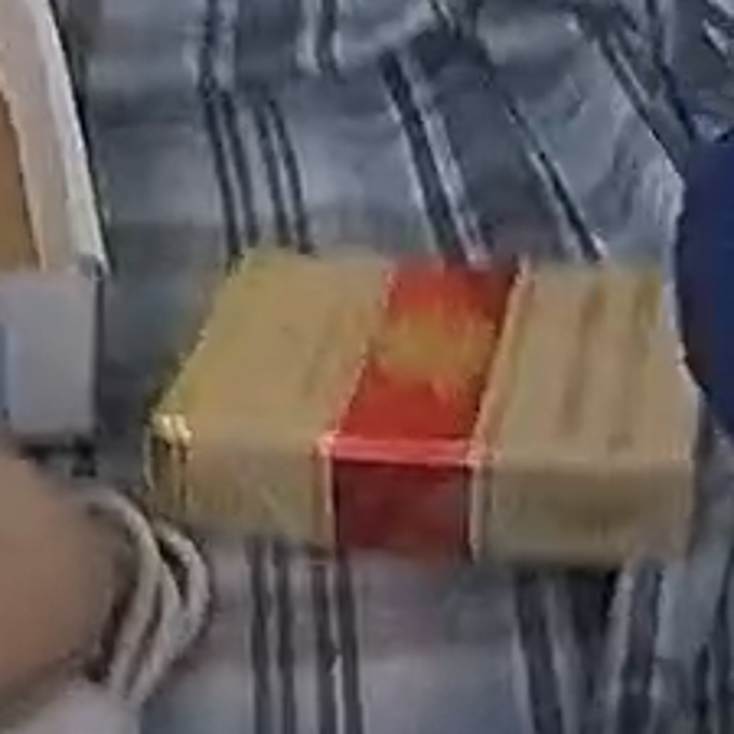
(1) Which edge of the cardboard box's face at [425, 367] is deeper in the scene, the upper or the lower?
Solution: the upper edge
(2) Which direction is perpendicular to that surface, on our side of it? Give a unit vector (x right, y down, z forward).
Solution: (-0.05, -0.78, -0.62)
